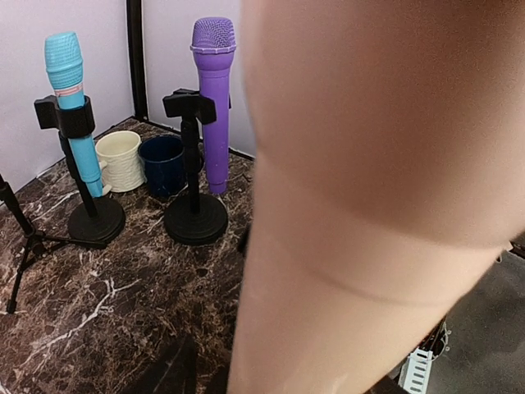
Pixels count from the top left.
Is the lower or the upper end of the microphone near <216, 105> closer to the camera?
upper
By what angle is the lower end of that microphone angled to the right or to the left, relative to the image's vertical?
right by 1°
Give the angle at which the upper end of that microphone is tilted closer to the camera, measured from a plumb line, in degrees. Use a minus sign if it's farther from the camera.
3
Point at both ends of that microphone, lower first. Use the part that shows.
<219, 193> and <215, 17>
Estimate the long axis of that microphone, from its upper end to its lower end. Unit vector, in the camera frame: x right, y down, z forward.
x=-0.08, y=0.70, z=0.71
